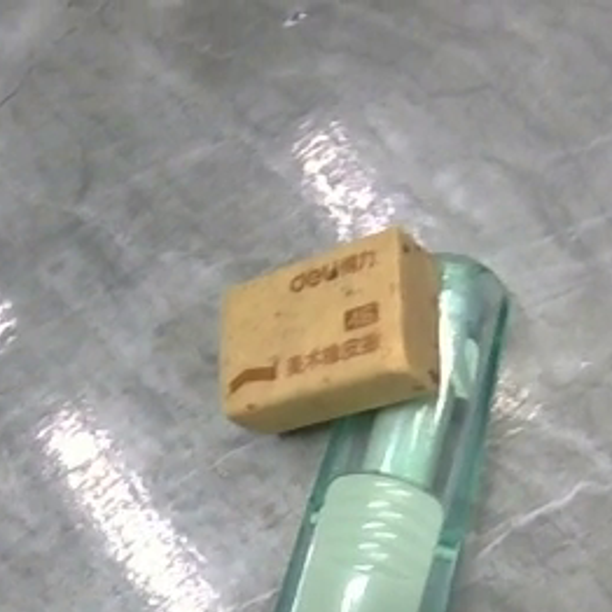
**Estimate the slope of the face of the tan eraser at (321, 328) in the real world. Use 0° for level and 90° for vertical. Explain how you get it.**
Normal (right, down, forward): x=-0.57, y=-0.34, z=-0.75
Up: x=-0.14, y=-0.26, z=-0.96
Result: 28°

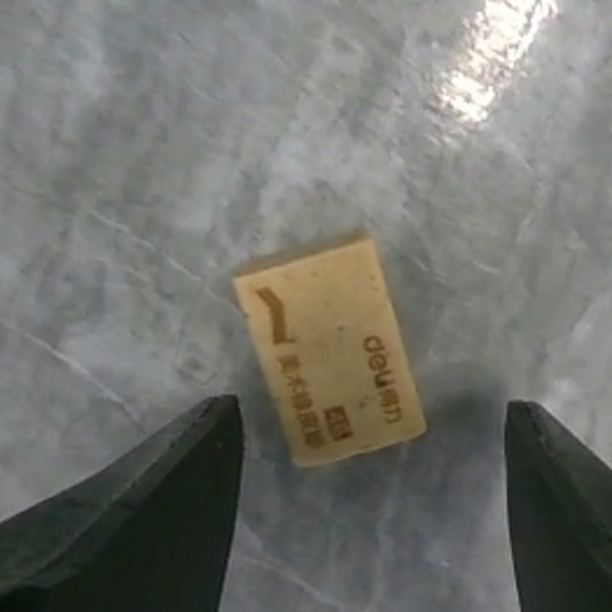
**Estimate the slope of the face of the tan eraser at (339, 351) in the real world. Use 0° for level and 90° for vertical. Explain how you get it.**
Normal (right, down, forward): x=0.02, y=0.21, z=-0.98
Up: x=0.01, y=0.25, z=-0.97
Result: 2°

